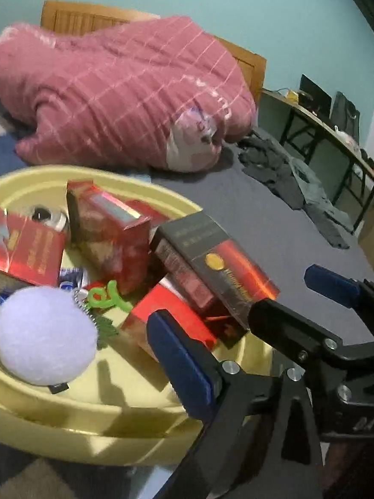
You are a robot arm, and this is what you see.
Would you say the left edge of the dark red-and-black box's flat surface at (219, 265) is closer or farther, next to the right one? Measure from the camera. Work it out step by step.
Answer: Normal (right, down, forward): (0.44, -0.67, -0.60)
Result: Closer.
